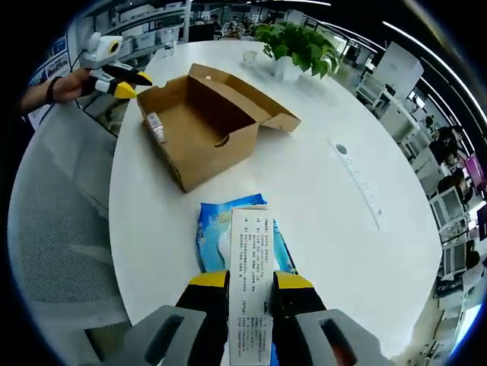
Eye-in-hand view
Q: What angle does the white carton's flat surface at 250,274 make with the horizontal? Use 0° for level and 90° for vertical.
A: 7°
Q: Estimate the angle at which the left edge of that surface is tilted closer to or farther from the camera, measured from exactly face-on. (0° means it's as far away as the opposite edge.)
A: closer by 3°
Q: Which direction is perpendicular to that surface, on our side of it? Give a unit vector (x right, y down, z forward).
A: [0.02, -0.46, -0.89]
